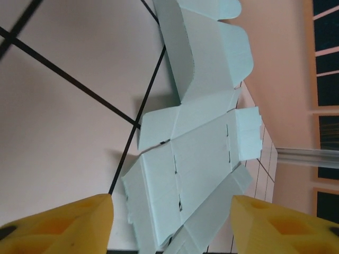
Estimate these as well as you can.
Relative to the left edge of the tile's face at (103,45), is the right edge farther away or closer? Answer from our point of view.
Farther away
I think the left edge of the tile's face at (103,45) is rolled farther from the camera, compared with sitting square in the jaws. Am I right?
No
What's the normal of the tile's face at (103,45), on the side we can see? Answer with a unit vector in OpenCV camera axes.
(0.79, 0.02, -0.61)
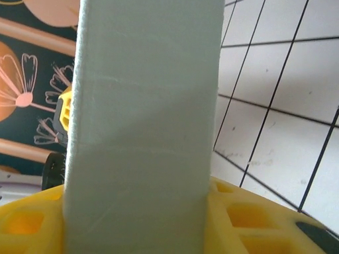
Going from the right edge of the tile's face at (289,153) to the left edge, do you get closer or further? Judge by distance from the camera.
Further
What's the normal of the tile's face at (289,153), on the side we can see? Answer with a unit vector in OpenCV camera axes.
(-0.89, -0.25, -0.37)
